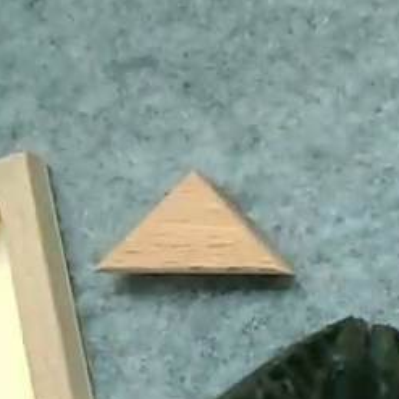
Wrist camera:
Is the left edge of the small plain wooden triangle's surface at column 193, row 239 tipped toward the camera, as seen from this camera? no
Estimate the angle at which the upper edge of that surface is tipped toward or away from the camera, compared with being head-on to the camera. away by 7°
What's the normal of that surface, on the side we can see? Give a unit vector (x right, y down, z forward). x=-0.37, y=-0.17, z=-0.91
